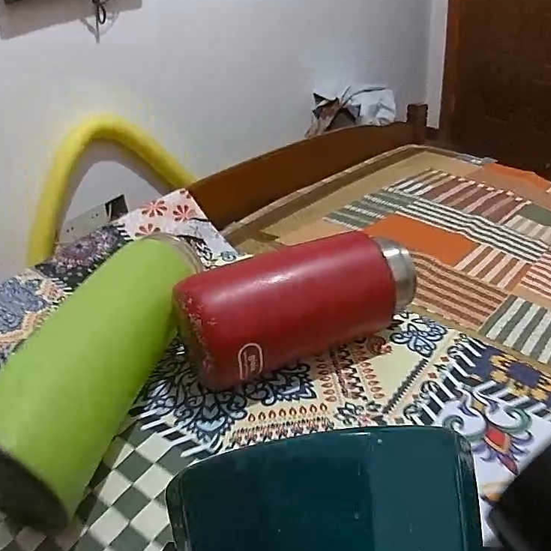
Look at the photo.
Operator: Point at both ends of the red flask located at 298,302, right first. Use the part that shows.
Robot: 413,265 and 185,346
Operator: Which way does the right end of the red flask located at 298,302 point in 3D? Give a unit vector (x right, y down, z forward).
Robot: [0.90, -0.30, 0.33]
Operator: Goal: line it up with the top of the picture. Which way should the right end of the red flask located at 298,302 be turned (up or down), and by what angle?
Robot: Turn it down by 20 degrees
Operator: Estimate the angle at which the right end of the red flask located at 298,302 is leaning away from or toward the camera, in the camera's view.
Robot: Away from the camera by 22 degrees
